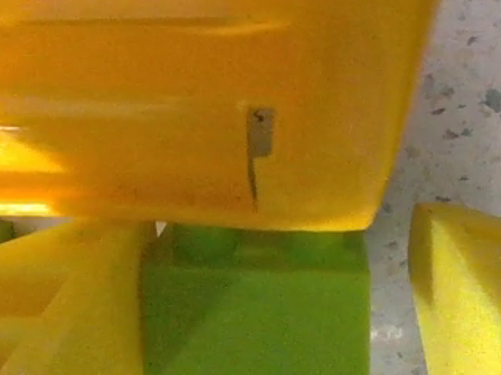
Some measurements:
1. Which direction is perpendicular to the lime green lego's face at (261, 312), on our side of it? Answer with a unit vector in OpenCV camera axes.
[-0.13, 0.41, -0.90]
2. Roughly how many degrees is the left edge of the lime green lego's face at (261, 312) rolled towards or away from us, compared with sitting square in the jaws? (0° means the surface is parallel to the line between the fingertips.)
5° away.
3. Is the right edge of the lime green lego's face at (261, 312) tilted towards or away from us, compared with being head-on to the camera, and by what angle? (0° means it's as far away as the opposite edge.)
8° towards.
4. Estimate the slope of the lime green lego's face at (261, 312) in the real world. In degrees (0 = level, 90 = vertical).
5°.
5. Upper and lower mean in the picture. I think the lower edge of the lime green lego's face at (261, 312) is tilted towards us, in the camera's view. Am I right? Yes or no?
No.
